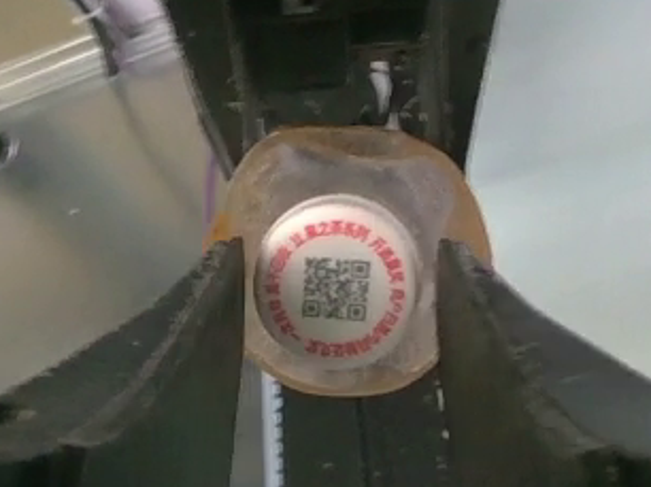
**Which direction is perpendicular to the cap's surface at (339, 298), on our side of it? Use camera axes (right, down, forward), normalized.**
[-0.07, 0.17, -0.98]

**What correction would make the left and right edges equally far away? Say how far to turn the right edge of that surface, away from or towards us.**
turn it 3° away from us

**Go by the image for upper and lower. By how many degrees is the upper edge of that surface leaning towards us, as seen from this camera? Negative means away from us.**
14

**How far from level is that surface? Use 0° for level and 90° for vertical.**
46°

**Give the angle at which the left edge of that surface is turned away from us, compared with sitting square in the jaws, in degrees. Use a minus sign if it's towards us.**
2

